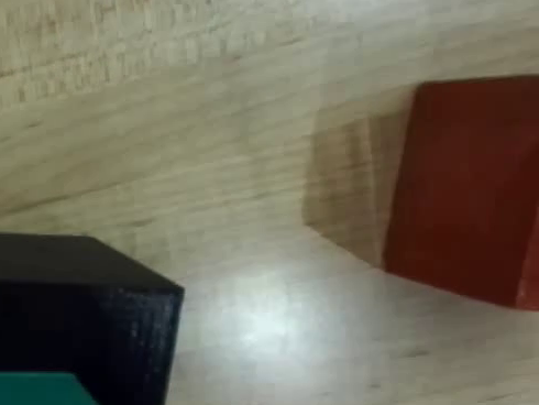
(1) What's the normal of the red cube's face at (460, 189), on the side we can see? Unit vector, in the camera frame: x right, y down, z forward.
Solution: x=-0.90, y=-0.05, z=-0.42
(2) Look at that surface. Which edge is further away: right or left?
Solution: The left edge.
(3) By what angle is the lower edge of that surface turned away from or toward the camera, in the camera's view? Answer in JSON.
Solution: {"direction": "toward", "degrees": 7}
